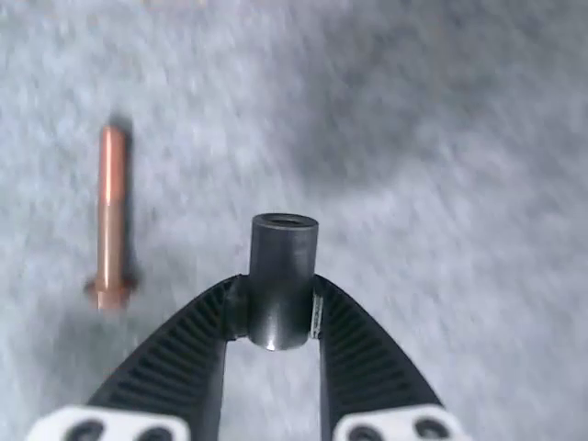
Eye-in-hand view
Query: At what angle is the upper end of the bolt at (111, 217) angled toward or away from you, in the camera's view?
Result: Toward by 22°
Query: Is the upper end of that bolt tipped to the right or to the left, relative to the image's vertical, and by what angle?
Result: Right by 1°
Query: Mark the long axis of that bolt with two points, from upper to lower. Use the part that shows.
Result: (112, 126) and (110, 308)
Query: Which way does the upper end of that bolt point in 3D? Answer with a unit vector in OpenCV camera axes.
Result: (0.15, -0.93, -0.33)
